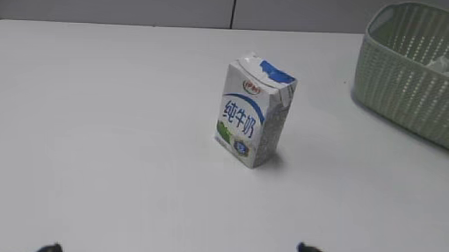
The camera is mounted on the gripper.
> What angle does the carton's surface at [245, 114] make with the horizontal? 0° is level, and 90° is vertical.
86 deg
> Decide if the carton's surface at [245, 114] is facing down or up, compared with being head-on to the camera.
down
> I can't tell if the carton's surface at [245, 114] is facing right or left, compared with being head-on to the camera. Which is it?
left
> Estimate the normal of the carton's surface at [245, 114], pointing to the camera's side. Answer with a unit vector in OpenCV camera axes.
[-0.72, 0.30, -0.62]
